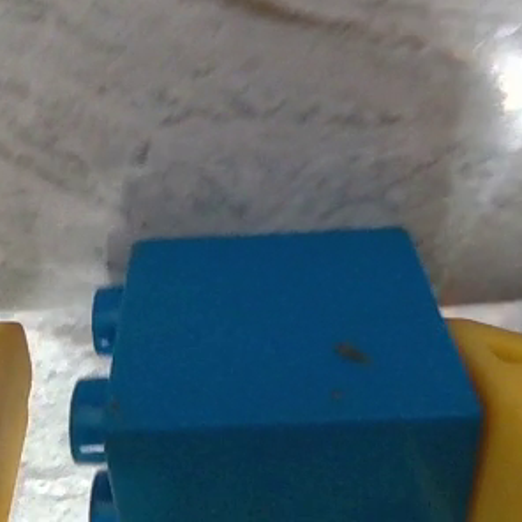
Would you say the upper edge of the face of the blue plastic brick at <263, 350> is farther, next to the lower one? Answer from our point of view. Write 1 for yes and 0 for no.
1

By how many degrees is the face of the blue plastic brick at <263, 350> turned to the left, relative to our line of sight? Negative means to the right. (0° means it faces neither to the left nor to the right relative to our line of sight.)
0

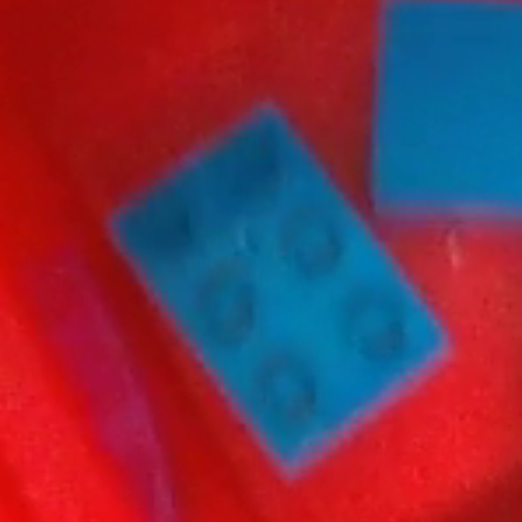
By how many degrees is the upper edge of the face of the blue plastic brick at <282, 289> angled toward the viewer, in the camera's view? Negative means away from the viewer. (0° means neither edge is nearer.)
-2

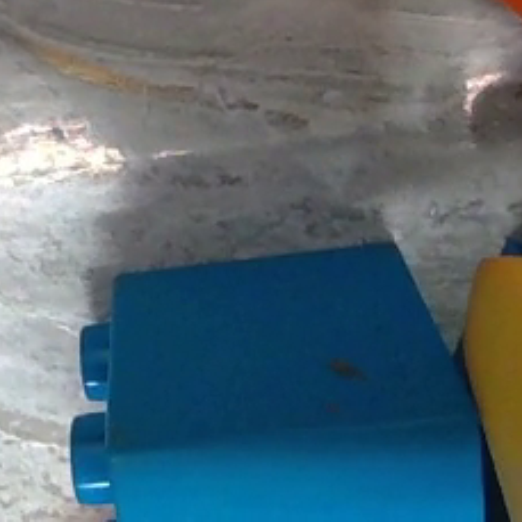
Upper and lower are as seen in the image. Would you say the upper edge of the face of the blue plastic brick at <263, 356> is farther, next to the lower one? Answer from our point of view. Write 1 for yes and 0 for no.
1

